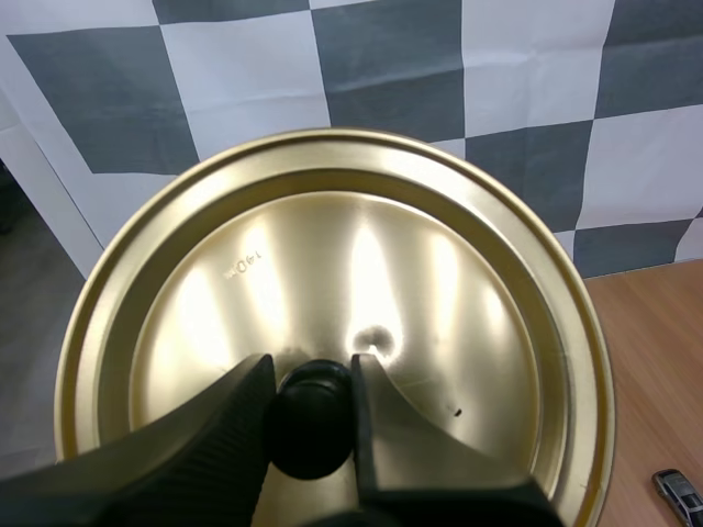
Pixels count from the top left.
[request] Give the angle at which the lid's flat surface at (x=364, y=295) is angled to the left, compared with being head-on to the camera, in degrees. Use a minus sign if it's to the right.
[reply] 2
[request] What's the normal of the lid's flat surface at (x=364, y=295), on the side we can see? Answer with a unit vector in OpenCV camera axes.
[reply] [-0.06, -0.12, -0.99]
